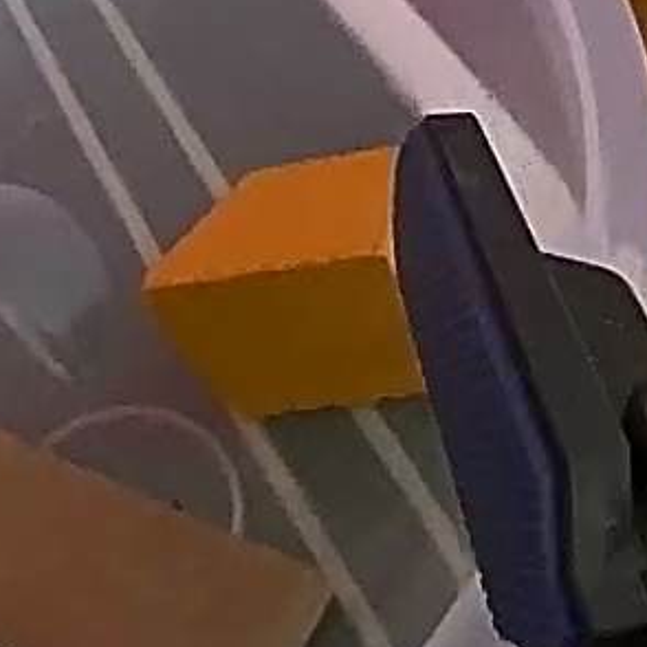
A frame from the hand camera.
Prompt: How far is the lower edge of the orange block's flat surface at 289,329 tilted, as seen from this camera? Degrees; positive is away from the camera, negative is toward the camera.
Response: 59

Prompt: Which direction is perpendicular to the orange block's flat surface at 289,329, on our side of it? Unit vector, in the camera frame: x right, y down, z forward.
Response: [-0.04, 0.85, -0.52]

